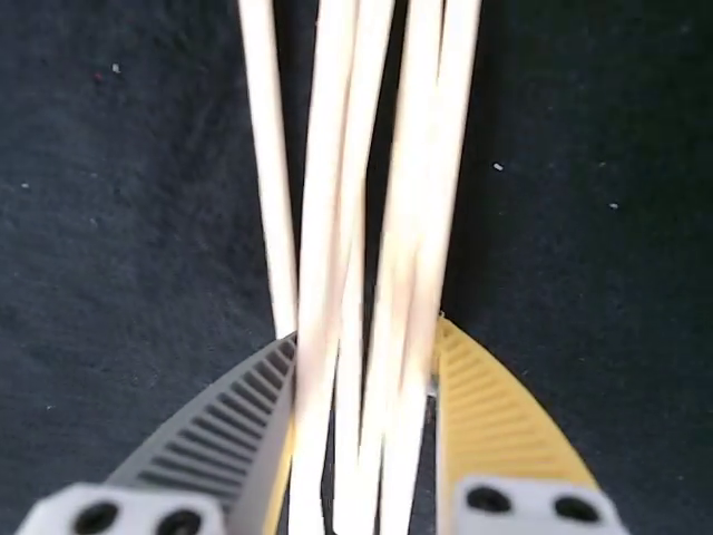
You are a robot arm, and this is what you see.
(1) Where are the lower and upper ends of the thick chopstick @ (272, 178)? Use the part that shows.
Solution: (286, 336) and (257, 0)
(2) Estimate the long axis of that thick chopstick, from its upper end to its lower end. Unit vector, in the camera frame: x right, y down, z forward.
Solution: x=0.03, y=0.95, z=0.32
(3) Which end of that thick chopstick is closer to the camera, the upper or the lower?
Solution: the upper end
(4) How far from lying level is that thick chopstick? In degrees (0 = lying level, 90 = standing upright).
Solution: 4 deg
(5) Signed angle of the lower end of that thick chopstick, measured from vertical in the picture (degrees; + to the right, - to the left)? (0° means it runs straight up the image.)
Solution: 5
